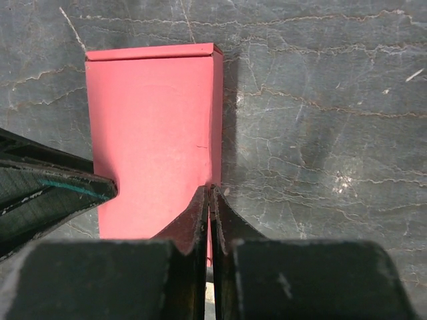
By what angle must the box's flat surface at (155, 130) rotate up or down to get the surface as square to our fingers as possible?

Turn it down by 39 deg

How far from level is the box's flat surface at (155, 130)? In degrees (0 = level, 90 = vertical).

4 deg

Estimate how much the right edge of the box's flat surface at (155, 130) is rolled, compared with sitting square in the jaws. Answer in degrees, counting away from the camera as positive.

-17

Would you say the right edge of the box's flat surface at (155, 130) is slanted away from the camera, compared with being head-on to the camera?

No

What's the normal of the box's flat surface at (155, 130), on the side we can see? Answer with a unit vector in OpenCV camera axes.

[-0.28, 0.20, -0.94]

